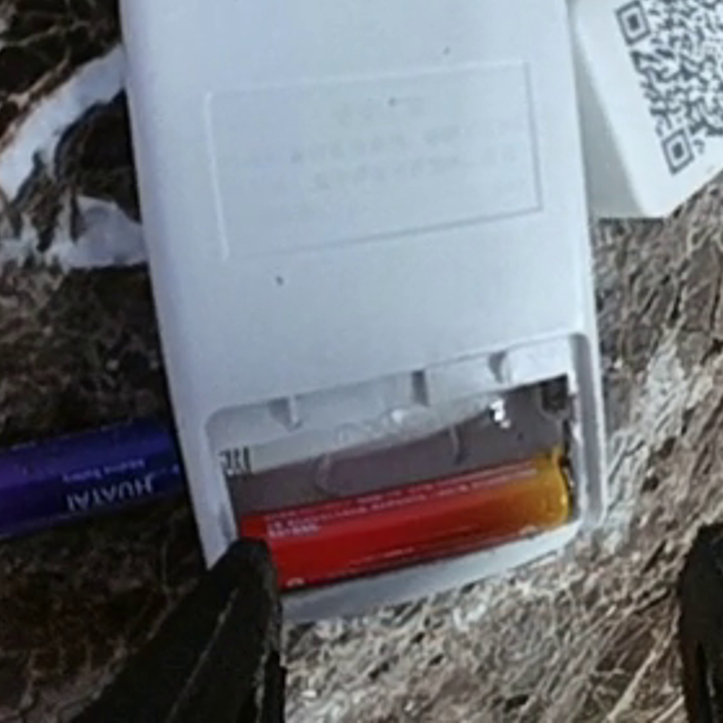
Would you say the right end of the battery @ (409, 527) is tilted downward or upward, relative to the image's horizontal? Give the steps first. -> Ends: right (570, 487); left (245, 557)
Result: Upward.
